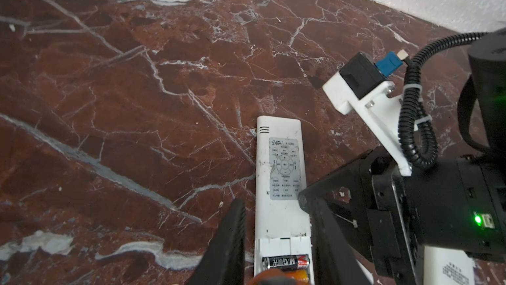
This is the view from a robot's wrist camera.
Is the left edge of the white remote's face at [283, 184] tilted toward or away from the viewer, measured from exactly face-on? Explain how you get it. Normal (right, down, forward): [0.22, -0.33, -0.92]
Result: Toward.
